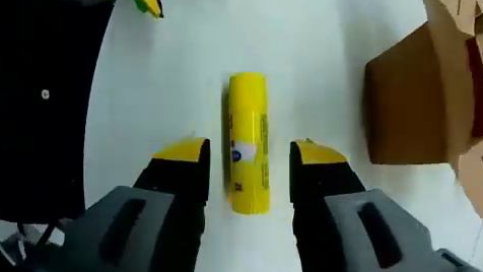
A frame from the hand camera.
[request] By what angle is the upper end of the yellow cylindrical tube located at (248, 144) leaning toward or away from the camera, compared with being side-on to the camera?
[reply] Toward by 5 degrees.
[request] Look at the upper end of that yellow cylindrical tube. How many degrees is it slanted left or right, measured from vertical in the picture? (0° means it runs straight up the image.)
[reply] Left by 1 degree.
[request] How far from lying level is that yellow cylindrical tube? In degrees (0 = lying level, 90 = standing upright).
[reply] 2 degrees.
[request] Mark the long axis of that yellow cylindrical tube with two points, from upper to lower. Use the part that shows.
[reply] (247, 73) and (250, 213)
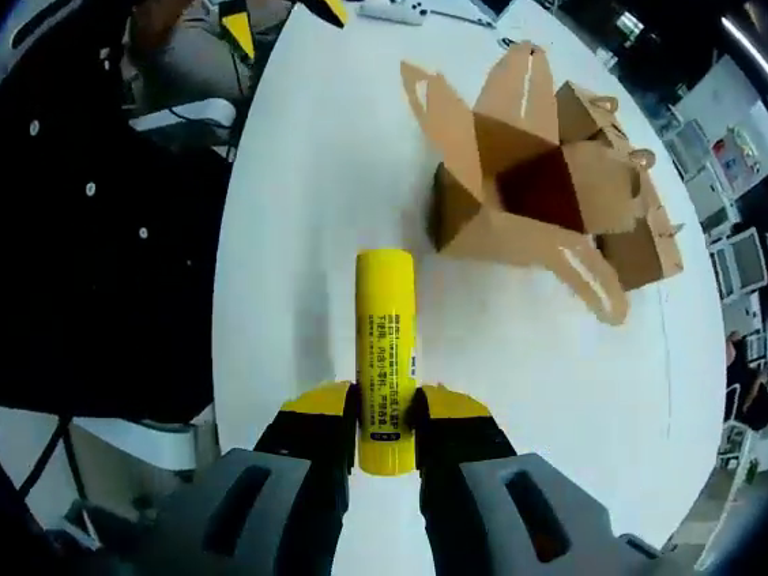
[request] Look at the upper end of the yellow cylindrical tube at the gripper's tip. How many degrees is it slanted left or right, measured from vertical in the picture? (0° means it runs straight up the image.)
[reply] Left by 2 degrees.
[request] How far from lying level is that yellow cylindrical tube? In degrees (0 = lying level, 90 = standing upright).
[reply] 5 degrees.
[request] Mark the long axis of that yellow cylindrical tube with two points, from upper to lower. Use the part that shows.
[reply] (382, 249) and (389, 474)
